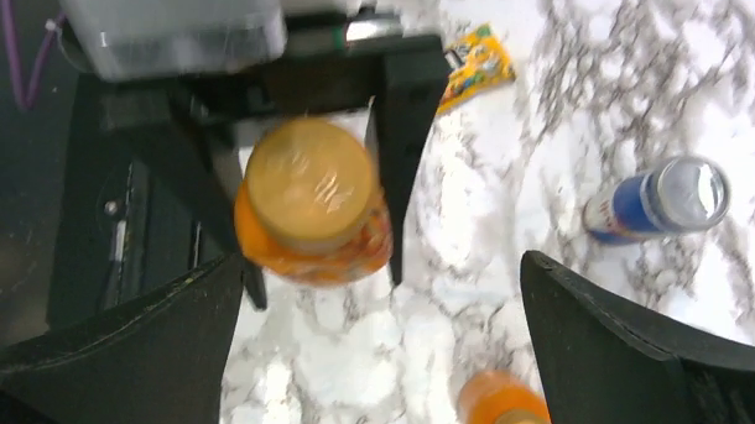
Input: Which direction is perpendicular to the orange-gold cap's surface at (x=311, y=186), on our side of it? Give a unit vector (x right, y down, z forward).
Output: (0.06, -0.18, -0.98)
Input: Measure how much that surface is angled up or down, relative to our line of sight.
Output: Up by 14 deg
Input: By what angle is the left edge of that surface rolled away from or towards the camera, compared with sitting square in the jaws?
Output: Towards by 6 deg
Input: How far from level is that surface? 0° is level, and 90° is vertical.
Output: 6 deg
